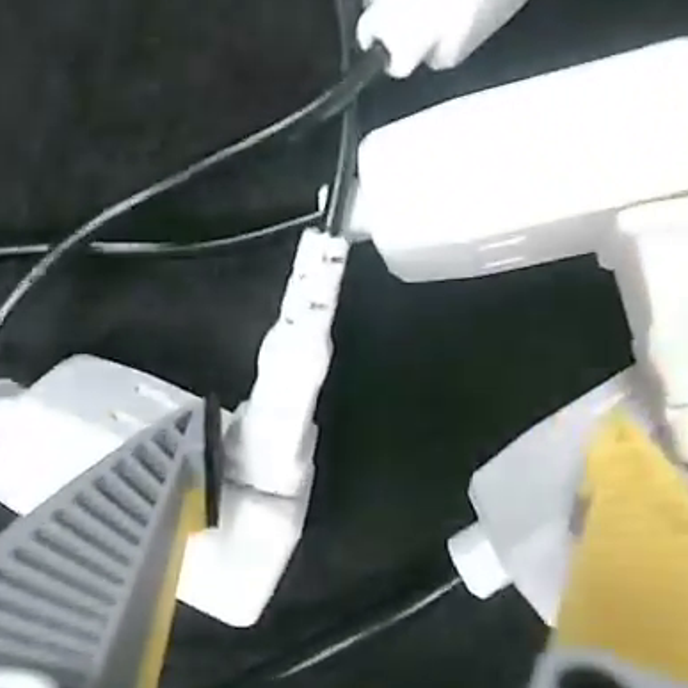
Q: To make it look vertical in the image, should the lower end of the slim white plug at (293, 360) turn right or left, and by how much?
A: Turn it right by 15°.
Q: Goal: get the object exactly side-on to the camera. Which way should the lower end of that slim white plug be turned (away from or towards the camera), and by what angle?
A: Turn it towards the camera by 4°.
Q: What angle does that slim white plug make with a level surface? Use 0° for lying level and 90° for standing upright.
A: 10°.
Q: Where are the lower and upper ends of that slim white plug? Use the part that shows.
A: (258, 491) and (327, 233)
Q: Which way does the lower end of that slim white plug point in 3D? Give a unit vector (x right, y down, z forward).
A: [-0.26, 0.96, 0.04]
